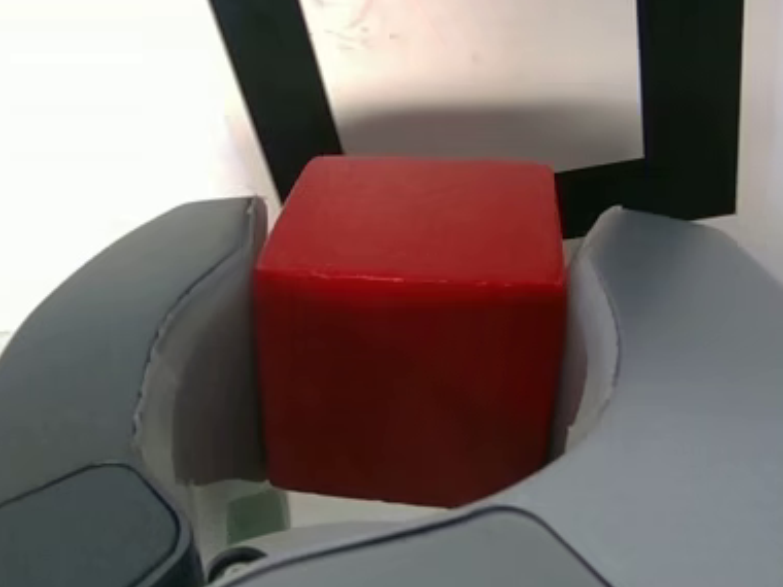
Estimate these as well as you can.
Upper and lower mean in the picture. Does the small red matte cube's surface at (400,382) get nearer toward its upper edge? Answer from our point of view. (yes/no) yes
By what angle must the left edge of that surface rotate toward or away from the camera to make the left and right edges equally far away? turn it 5 deg toward the camera
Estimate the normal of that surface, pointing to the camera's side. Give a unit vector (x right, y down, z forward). x=-0.07, y=0.47, z=-0.88
